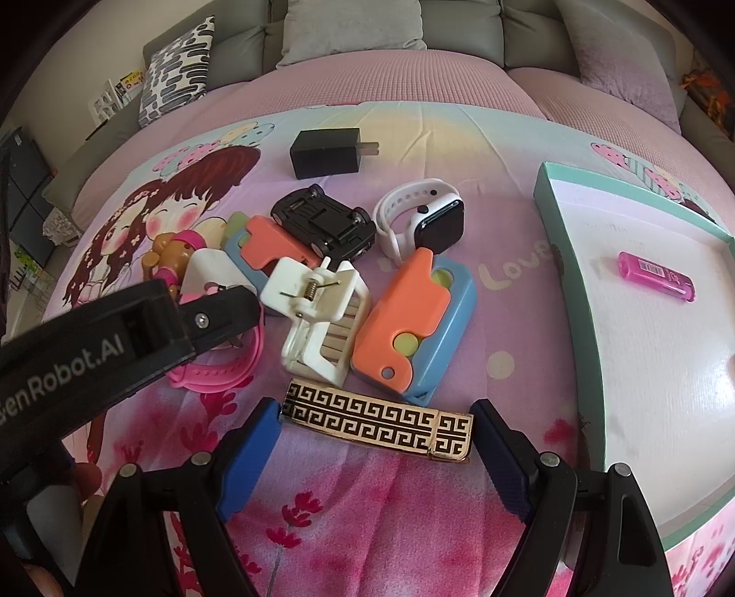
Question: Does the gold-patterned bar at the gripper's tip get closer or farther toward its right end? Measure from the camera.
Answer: Closer.

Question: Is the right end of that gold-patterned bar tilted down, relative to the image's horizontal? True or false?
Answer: True.

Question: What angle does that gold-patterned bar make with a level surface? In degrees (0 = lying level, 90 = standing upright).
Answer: 2 degrees.

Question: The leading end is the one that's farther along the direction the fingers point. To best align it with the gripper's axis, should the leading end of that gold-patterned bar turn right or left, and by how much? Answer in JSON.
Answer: {"turn": "right", "degrees": 74}

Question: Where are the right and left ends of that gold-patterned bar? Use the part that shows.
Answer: (471, 440) and (284, 398)

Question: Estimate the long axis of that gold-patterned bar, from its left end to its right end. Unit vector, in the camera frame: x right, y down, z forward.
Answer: x=0.96, y=0.13, z=-0.26

